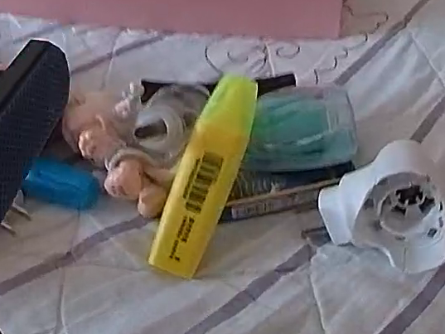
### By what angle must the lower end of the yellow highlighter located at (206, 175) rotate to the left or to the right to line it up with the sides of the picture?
Turn it right by 21 degrees

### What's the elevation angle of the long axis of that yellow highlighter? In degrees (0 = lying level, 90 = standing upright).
31 degrees

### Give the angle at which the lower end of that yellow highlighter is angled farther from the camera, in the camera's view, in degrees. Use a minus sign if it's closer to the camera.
-7

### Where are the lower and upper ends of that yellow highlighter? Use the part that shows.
(169, 273) and (243, 76)

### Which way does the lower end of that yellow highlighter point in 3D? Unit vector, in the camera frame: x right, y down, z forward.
(-0.34, 0.93, -0.14)

